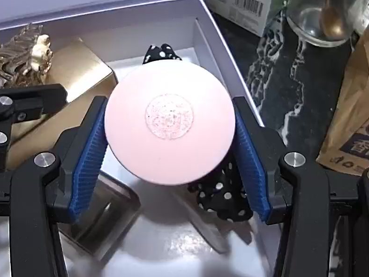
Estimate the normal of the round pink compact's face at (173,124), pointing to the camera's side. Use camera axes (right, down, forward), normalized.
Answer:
x=0.04, y=-0.27, z=-0.96
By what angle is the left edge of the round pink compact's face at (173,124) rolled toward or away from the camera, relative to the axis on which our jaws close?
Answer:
1° away.
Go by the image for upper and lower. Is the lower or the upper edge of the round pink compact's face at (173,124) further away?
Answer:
Upper.
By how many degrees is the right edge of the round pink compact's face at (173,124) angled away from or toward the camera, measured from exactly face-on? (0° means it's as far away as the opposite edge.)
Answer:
0°.
